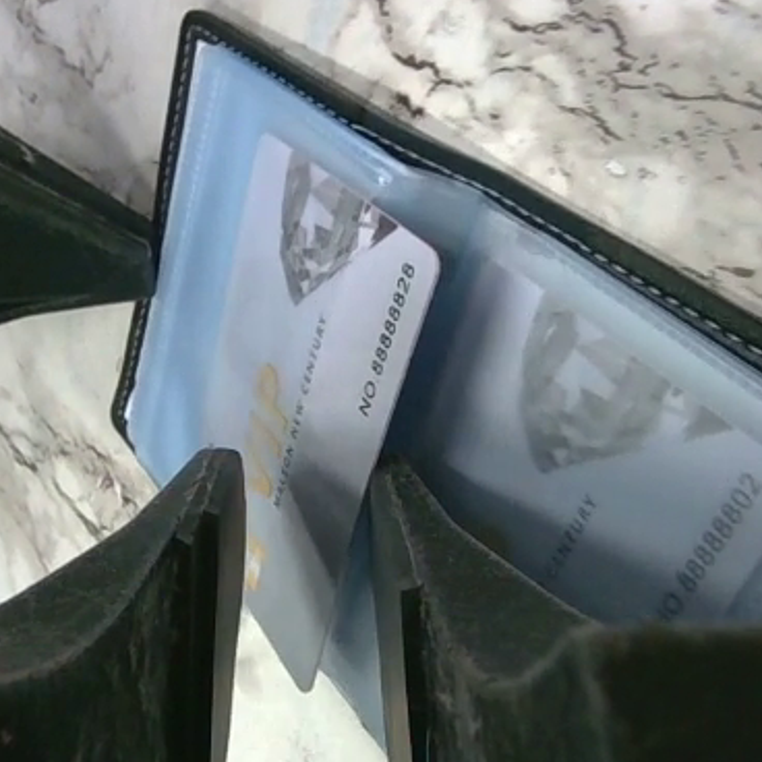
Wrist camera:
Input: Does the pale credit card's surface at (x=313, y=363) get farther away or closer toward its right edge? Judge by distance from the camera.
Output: closer
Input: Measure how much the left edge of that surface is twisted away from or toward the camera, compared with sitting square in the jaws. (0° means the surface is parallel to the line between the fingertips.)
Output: away from the camera by 54 deg
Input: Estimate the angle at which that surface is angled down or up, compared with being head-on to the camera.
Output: down by 8 deg
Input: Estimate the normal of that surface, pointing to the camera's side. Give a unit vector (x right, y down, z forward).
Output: x=-0.78, y=0.09, z=-0.62
